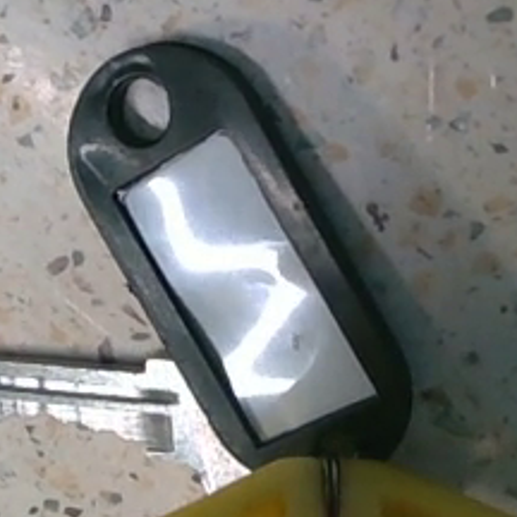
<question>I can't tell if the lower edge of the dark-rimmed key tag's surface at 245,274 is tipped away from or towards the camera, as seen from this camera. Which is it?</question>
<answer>away from the camera</answer>
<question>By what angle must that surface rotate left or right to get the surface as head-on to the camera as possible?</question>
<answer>turn it 20 degrees right</answer>
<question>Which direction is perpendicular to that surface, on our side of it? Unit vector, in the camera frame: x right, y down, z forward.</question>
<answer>(-0.31, 0.31, -0.90)</answer>
